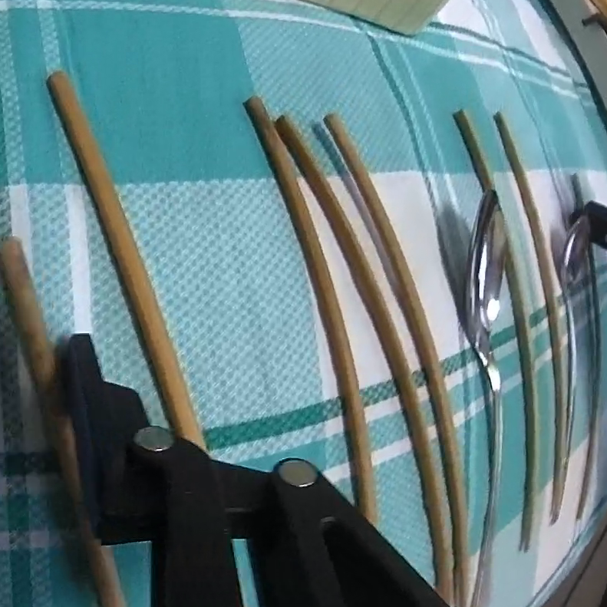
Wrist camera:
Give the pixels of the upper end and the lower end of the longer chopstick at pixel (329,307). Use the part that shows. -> (250,98) and (367,525)
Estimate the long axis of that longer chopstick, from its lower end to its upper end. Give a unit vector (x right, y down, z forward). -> x=-0.31, y=-0.95, z=-0.01
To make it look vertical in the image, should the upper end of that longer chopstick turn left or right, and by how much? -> turn it 15° right
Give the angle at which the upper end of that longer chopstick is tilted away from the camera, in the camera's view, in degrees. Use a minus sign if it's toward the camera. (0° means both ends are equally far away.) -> -3
